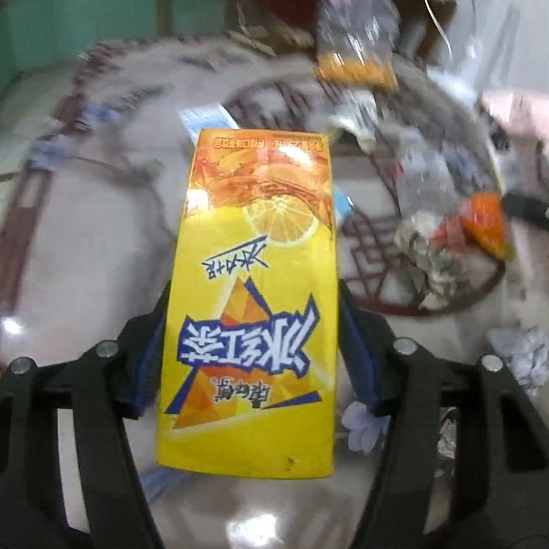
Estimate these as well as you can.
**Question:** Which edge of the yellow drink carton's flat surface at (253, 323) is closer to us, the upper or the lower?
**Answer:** the lower edge

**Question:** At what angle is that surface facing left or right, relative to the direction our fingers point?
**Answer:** left by 3 deg

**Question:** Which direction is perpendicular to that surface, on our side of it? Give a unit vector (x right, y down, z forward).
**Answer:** x=0.02, y=-0.31, z=-0.95

